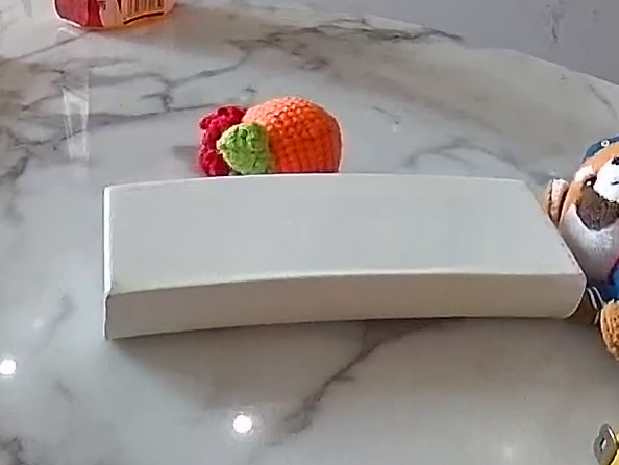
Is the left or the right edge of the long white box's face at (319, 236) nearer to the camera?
the left edge
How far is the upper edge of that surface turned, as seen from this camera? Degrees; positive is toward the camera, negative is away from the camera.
-50
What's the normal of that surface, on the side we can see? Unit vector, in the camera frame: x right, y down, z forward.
[0.11, -0.77, -0.63]
